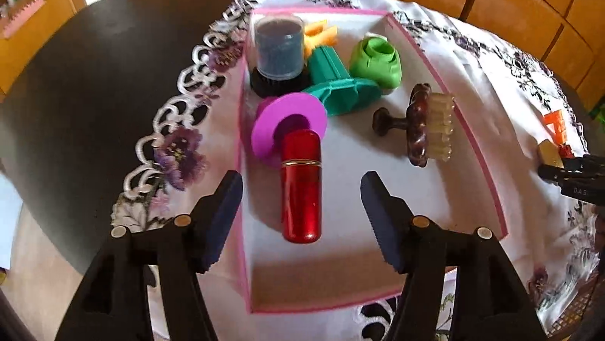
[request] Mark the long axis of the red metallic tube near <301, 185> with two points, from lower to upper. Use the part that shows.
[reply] <301, 243> and <302, 126>
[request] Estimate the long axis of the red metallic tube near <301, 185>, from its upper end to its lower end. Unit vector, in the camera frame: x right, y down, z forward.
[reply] x=0.00, y=0.99, z=-0.14
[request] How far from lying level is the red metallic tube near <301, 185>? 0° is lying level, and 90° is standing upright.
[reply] 16 degrees.
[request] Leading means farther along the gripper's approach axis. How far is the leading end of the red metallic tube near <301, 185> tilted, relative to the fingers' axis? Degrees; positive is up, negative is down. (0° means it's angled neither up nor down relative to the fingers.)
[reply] 53
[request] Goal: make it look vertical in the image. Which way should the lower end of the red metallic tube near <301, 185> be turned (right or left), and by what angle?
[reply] 0 degrees.
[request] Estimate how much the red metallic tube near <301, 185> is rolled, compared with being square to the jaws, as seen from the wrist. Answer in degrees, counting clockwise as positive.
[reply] 0
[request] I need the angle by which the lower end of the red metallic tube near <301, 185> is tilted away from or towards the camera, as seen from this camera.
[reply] 5 degrees towards the camera.
